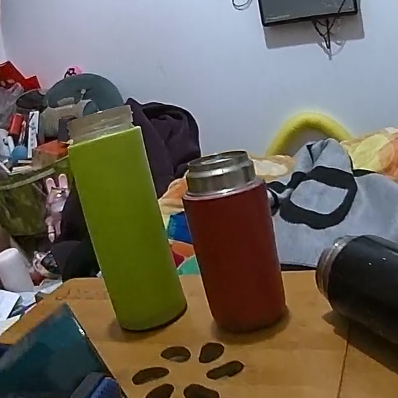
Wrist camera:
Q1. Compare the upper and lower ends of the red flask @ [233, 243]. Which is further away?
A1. lower

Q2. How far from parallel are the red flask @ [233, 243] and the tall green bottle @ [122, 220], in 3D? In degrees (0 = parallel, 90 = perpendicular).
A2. 3 degrees

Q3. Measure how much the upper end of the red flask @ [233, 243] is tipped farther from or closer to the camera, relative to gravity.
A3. farther by 2 degrees

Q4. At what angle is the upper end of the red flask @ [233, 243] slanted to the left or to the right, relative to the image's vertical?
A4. left by 13 degrees

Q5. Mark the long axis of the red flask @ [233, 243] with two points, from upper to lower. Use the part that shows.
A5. [214, 154] and [254, 332]

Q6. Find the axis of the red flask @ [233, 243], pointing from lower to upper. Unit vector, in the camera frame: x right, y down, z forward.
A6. (-0.23, -0.95, -0.21)

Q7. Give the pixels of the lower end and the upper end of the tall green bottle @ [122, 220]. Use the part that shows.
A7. [152, 330] and [100, 110]

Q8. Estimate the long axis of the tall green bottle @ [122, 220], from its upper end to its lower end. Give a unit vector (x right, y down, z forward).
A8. (0.18, 0.96, 0.21)

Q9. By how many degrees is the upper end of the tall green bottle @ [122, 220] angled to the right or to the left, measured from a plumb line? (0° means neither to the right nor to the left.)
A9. right by 2 degrees

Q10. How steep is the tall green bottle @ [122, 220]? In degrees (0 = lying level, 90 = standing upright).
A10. 87 degrees

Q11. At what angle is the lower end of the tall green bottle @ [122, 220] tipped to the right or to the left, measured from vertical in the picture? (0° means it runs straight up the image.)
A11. right by 13 degrees

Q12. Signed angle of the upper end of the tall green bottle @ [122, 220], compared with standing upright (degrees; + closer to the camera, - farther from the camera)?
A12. -2

